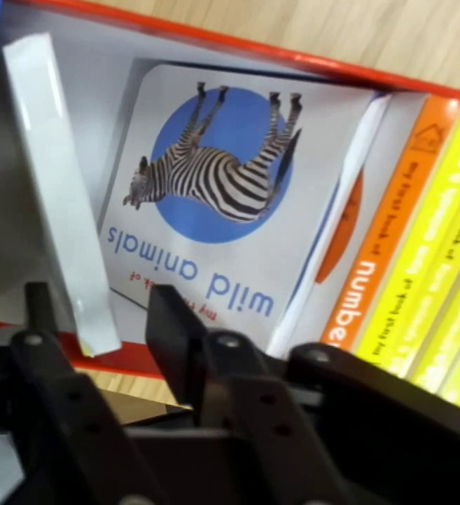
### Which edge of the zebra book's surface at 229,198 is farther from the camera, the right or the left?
Left.

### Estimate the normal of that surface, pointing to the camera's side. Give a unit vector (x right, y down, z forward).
[-0.49, 0.04, -0.87]

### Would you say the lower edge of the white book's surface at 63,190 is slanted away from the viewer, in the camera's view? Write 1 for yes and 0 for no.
1

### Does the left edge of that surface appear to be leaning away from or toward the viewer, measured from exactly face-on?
Toward.

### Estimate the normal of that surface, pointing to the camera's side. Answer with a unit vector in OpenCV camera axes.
[0.42, 0.36, -0.83]

